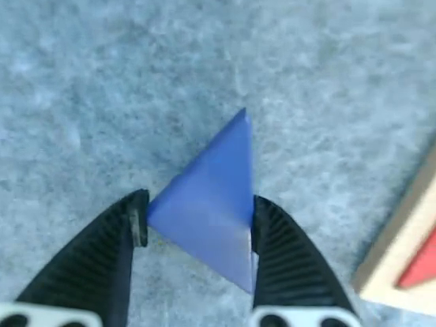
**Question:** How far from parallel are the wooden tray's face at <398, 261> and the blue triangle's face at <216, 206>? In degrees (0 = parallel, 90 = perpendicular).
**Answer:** 7 degrees

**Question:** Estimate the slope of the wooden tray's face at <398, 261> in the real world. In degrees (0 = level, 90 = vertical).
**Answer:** 2 degrees

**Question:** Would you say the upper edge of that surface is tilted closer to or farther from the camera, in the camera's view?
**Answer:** closer

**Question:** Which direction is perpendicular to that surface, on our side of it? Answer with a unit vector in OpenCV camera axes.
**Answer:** (0.03, 0.48, -0.87)

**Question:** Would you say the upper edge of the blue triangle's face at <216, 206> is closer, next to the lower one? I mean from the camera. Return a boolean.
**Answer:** true

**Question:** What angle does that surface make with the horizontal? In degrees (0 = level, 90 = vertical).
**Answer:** 7 degrees

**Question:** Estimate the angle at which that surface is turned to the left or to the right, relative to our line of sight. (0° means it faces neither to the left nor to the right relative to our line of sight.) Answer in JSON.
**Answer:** {"direction": "right", "degrees": 2}

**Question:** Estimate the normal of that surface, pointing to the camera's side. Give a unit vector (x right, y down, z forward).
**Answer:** (0.04, 0.37, -0.93)

